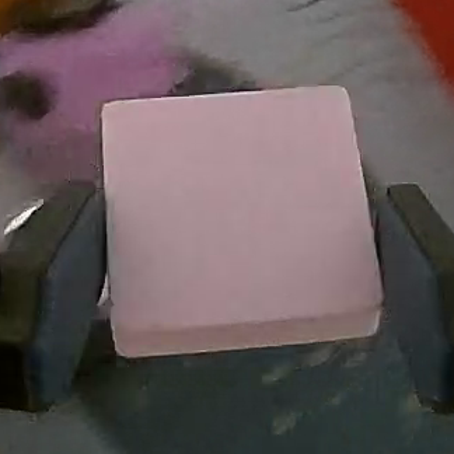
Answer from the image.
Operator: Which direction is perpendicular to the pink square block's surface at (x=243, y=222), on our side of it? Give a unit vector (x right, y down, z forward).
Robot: x=-0.05, y=-0.37, z=-0.93
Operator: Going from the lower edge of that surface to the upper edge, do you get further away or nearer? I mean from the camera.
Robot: further away
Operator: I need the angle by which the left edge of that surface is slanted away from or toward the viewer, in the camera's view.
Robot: 2° away from the viewer
